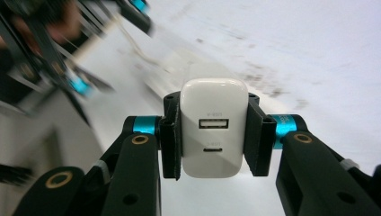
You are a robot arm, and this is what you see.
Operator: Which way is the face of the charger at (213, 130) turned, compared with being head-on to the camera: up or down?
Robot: Down.
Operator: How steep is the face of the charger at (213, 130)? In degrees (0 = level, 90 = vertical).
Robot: 52 degrees.
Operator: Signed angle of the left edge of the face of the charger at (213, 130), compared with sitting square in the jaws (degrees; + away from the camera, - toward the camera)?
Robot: 1
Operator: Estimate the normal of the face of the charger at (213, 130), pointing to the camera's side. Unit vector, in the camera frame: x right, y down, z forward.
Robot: x=0.00, y=0.29, z=-0.96
